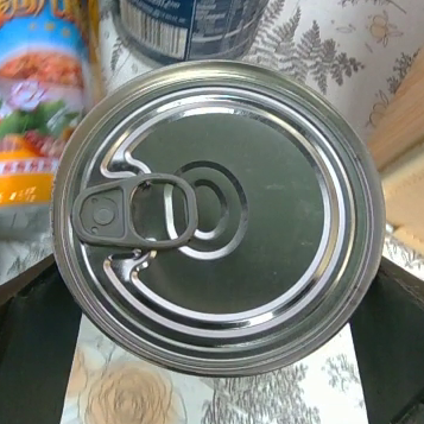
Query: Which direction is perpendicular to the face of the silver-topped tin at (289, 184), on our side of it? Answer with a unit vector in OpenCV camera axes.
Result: (0.01, -0.15, -0.99)
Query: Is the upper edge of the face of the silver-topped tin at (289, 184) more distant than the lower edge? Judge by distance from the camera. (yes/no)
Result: yes
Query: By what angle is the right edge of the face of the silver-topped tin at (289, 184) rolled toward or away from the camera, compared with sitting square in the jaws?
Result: away by 2°
